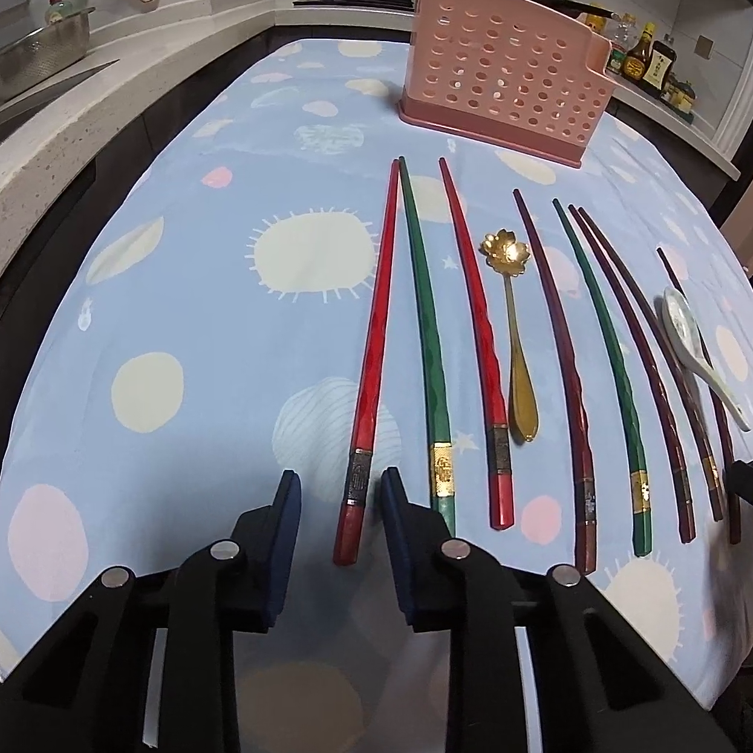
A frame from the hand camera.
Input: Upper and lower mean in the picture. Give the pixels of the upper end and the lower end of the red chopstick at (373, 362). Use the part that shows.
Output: (395, 159) and (344, 566)
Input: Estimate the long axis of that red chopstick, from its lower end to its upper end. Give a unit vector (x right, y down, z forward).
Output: x=0.11, y=-0.87, z=0.48
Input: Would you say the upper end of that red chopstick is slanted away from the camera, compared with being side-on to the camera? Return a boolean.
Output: True
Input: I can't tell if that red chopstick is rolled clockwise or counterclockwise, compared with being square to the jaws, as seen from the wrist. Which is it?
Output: Clockwise.
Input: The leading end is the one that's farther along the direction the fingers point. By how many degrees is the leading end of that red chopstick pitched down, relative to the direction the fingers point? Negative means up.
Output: -48
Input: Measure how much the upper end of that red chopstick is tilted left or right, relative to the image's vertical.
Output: 7° right.
